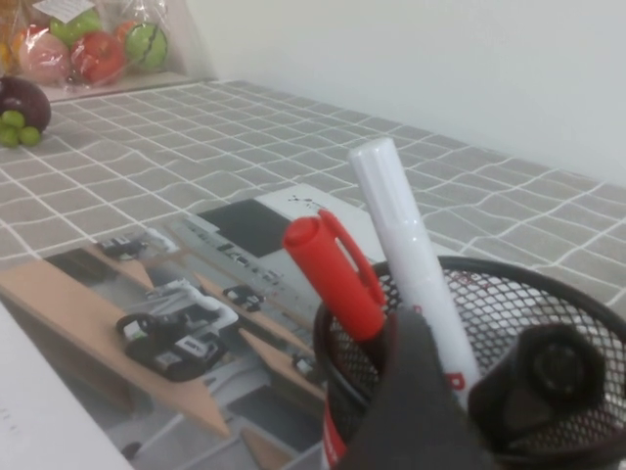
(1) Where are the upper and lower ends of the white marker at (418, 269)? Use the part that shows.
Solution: (364, 144) and (476, 403)
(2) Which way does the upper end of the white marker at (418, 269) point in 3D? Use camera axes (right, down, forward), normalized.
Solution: x=-0.41, y=-0.87, z=-0.25
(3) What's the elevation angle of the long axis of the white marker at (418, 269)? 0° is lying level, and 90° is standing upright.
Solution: 61°.
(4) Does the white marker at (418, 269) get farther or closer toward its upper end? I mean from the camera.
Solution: Closer.
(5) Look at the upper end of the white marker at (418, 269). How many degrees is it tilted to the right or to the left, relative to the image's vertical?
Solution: 23° left.
